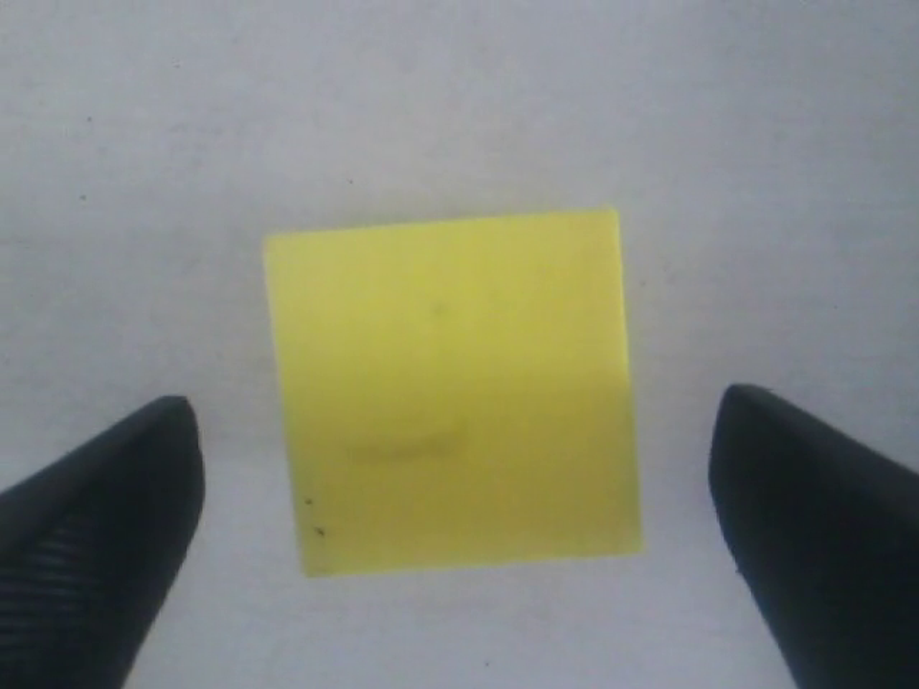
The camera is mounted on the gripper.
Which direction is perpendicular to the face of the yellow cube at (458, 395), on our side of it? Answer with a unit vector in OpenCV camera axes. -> (-0.03, 0.11, -0.99)
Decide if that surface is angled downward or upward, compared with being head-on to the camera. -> Down
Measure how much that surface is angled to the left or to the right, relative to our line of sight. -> Left by 2°
